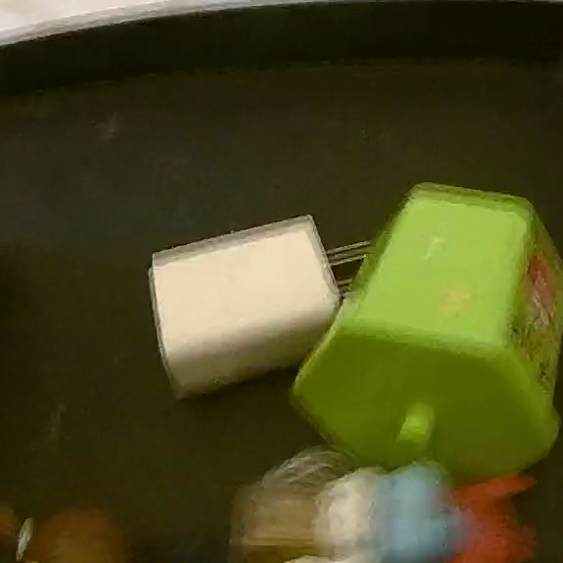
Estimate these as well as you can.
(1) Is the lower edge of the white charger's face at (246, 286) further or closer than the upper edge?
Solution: closer
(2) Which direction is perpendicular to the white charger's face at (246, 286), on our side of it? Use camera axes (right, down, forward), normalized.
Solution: x=-0.11, y=-0.66, z=-0.74
